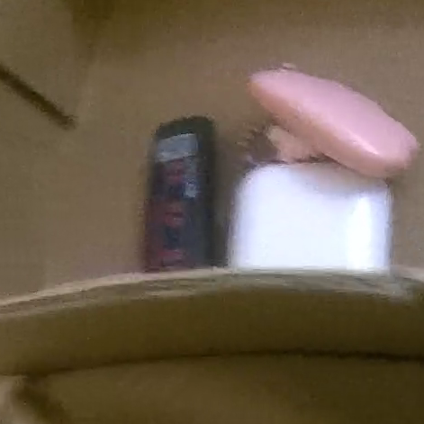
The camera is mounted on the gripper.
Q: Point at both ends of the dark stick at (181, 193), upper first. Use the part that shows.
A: (190, 116) and (176, 271)
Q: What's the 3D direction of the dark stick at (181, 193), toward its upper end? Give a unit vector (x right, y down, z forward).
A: x=0.01, y=-0.82, z=0.57
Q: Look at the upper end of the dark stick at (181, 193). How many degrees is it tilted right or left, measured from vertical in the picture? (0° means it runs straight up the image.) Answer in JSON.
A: {"direction": "right", "degrees": 5}
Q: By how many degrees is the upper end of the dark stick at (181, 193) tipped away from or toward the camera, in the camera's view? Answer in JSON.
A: {"direction": "away", "degrees": 38}
